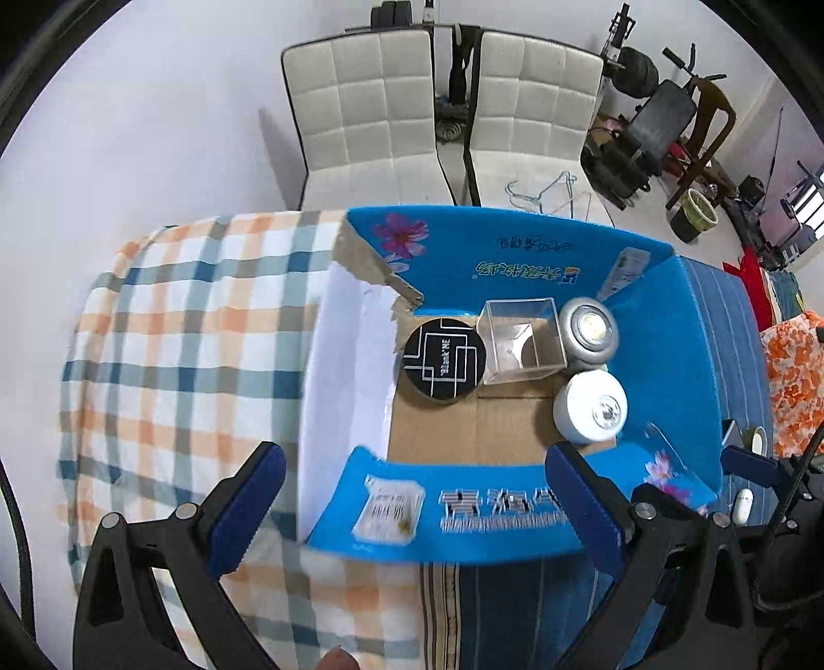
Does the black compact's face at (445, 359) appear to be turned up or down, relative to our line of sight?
Up
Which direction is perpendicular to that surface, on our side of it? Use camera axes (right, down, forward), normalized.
[-0.05, -0.33, -0.94]
